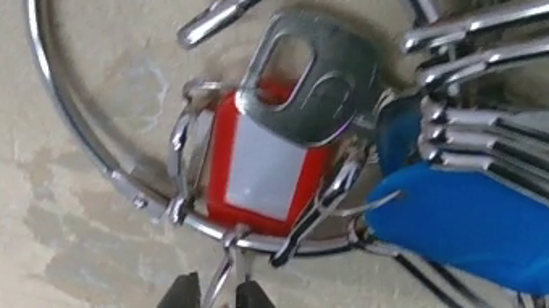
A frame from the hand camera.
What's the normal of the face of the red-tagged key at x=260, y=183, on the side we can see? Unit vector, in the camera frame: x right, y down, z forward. (-0.33, 0.66, -0.67)
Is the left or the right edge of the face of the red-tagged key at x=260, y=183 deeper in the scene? the left edge
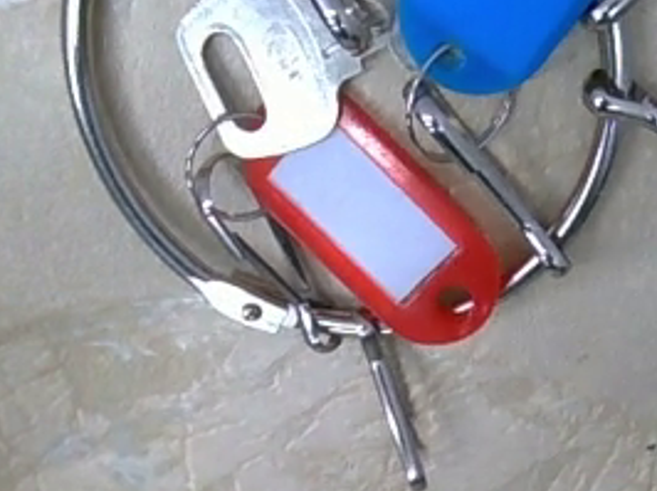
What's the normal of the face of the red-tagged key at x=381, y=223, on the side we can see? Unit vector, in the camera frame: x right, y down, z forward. (-0.21, 0.29, -0.93)
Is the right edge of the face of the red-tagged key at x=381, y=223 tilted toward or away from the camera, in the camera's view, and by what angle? toward the camera by 10 degrees
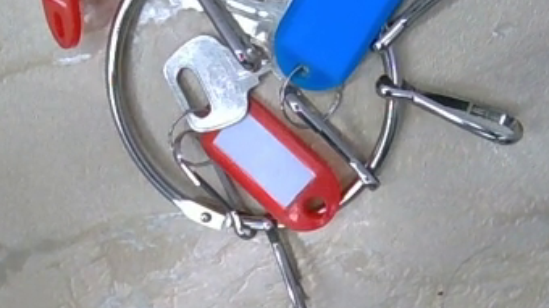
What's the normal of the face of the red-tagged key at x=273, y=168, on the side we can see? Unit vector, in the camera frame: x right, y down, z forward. (-0.25, 0.18, -0.95)
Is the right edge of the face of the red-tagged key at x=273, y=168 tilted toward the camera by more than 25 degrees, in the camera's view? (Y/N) N
